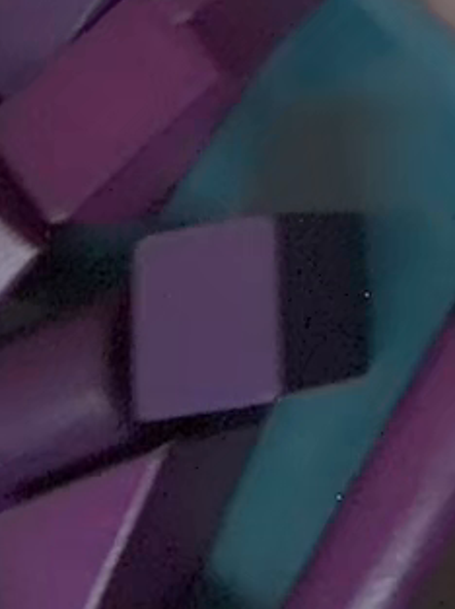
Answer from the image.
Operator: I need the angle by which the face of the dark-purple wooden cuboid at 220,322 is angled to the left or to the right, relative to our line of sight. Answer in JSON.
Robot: {"direction": "left", "degrees": 32}
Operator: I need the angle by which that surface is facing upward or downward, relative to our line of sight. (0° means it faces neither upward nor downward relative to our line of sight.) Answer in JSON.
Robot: {"direction": "down", "degrees": 4}
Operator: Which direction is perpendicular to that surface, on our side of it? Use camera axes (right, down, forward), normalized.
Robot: (-0.53, 0.04, -0.85)
